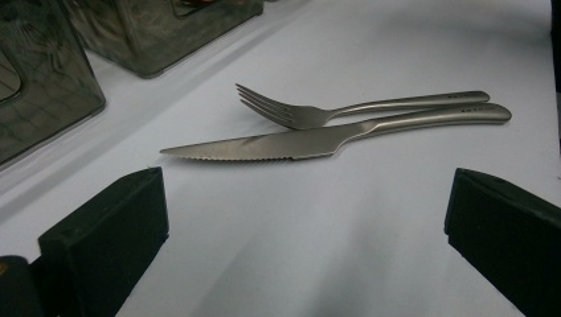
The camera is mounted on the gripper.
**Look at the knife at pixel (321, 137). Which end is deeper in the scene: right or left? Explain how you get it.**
Ends: left (162, 162); right (510, 107)
Axis, right to left (right, down, forward): [-0.96, 0.16, -0.22]
Result: right

